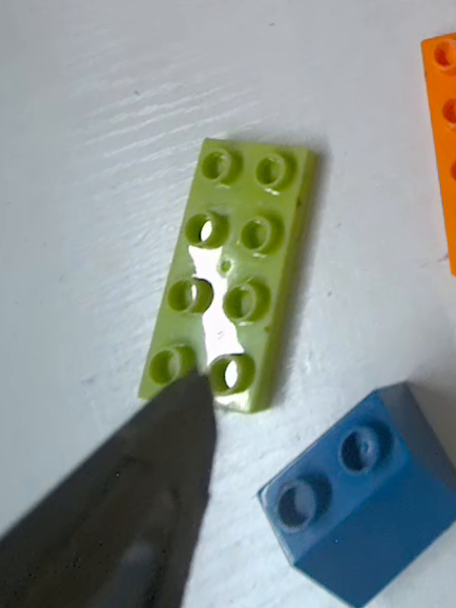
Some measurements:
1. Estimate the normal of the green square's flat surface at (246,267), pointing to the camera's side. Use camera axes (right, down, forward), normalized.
[-0.40, -0.02, -0.91]
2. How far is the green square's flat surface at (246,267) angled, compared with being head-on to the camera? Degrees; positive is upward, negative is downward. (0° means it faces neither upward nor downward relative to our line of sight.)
3
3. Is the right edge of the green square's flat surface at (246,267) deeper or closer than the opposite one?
closer
